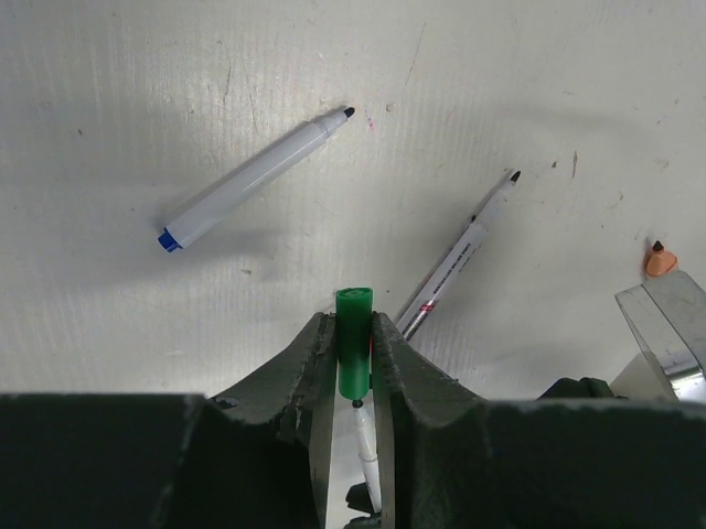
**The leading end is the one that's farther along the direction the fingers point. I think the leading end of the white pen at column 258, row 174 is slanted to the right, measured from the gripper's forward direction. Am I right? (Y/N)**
Y

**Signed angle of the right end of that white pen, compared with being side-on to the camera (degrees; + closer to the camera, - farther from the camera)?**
-6

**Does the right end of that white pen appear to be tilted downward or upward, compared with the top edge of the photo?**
Upward.

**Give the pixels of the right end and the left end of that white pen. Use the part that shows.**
column 352, row 106 and column 162, row 245

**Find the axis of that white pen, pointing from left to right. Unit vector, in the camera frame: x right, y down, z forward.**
(0.77, -0.62, 0.14)

